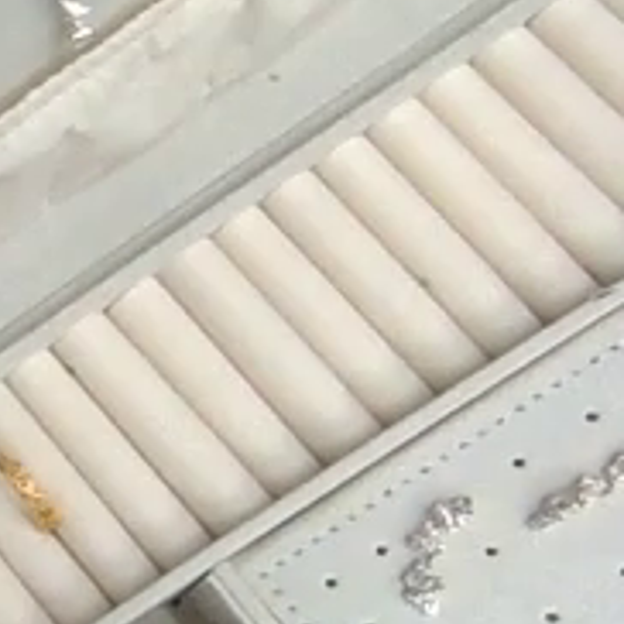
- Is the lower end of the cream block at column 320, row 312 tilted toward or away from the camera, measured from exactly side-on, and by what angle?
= 6 deg toward the camera.
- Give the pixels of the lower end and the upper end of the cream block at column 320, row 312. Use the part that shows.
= column 411, row 409 and column 233, row 220
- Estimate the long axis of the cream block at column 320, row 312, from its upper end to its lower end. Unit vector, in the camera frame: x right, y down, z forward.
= (0.64, 0.76, -0.11)
